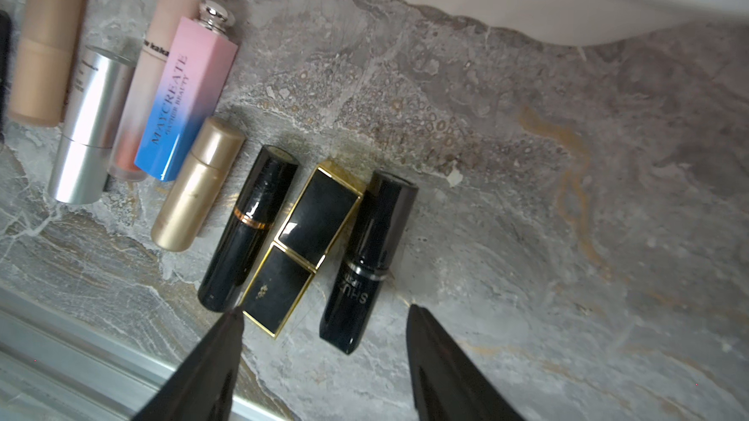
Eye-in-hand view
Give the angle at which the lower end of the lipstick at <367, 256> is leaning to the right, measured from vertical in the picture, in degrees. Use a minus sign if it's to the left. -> -20
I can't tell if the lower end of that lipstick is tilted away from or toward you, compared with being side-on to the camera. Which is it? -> away
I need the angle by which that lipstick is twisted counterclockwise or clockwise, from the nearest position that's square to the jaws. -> CW by 20 degrees
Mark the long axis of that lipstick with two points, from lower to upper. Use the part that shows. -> <334, 346> and <397, 176>
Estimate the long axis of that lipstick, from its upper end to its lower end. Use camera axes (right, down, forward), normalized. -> [-0.36, 0.91, 0.22]
